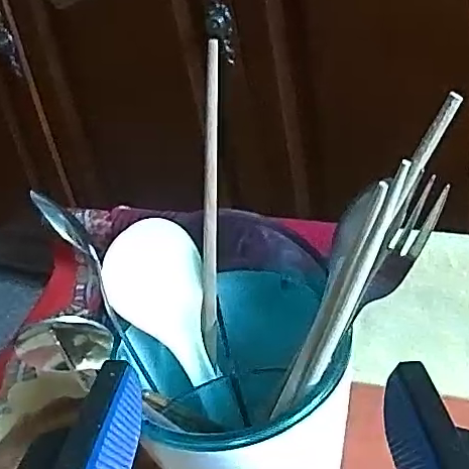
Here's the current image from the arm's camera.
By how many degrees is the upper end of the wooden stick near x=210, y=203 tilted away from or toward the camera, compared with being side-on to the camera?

Toward the camera by 3 deg

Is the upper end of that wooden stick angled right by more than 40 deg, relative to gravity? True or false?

False

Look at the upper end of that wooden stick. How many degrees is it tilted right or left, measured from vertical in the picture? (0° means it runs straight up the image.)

Right by 1 deg

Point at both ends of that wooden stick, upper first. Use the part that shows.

x=214, y=38 and x=209, y=367

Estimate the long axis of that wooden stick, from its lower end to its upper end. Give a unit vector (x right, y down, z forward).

[0.02, -1.00, -0.10]

